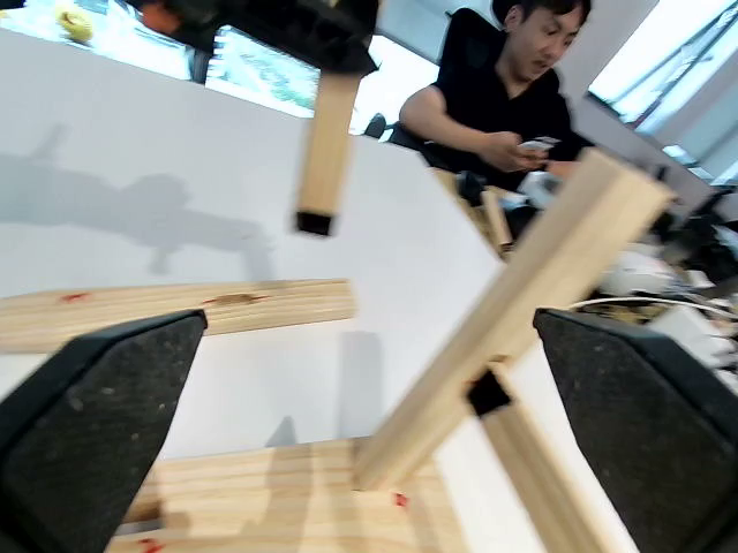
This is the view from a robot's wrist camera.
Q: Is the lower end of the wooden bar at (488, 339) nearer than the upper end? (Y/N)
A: N
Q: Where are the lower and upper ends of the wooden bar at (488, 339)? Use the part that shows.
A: (360, 489) and (634, 168)
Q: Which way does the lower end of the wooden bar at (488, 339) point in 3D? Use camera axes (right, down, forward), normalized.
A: (-0.46, 0.80, 0.40)
